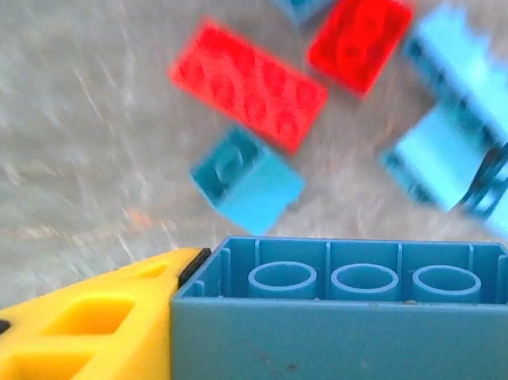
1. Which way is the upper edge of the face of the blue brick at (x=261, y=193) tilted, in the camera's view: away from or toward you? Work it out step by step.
Normal (right, down, forward): [0.39, 0.48, -0.79]
Result: toward
